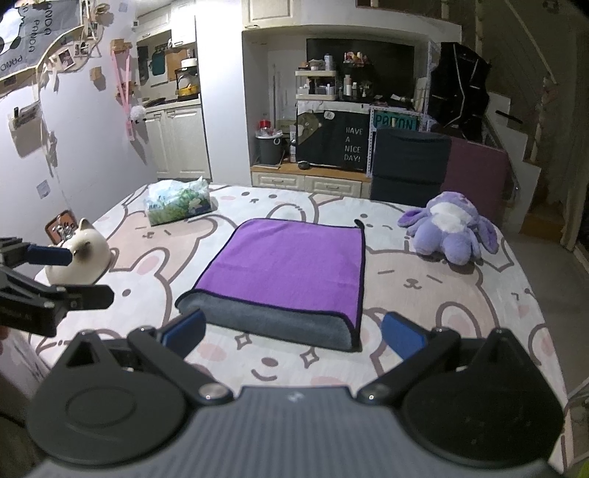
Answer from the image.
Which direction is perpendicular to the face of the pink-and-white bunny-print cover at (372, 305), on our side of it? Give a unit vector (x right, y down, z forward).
x=-0.02, y=-0.82, z=-0.57
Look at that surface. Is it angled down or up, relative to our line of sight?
Up.
